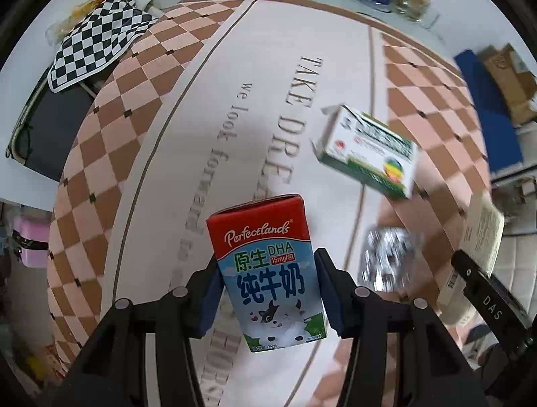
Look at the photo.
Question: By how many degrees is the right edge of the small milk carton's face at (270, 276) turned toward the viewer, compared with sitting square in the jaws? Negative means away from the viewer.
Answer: 0

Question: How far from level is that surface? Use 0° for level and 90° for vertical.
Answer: 12 deg.

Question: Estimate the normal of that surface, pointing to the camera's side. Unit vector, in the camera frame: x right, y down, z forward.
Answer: [0.00, 0.02, -1.00]

